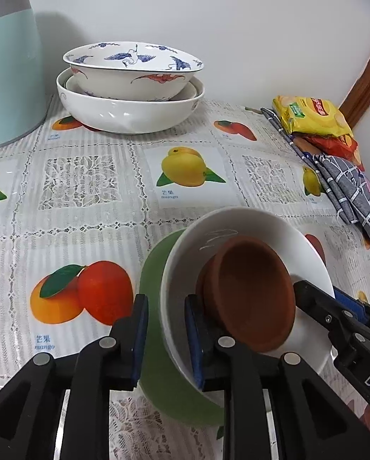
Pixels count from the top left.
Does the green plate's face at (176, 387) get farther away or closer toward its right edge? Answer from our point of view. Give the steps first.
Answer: Normal (right, down, forward): [0.24, -0.44, -0.87]
Result: Farther away.
